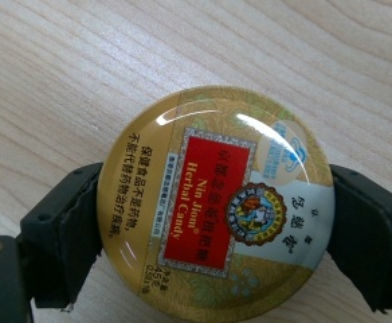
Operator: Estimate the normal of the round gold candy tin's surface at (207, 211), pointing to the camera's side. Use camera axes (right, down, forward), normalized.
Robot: [0.02, 0.06, -1.00]
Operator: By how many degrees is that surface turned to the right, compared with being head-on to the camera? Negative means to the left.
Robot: 3
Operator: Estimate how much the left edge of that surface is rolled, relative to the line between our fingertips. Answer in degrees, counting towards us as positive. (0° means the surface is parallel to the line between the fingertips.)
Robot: -1
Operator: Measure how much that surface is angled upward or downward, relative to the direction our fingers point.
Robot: up by 14°
